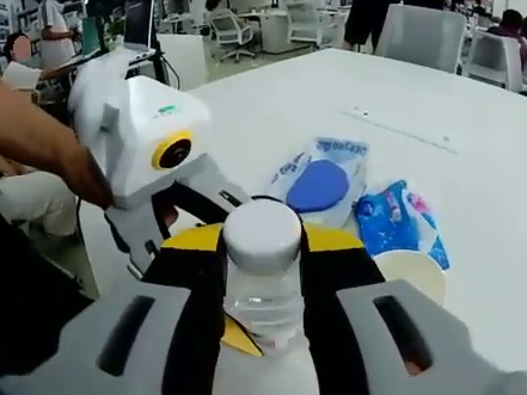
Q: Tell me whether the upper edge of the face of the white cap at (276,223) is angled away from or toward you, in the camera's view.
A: Away
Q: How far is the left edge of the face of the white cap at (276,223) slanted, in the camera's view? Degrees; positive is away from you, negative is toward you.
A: -3
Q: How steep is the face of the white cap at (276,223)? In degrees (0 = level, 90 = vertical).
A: 19 deg
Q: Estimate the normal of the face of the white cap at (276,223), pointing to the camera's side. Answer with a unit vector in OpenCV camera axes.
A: x=0.01, y=-0.45, z=-0.89
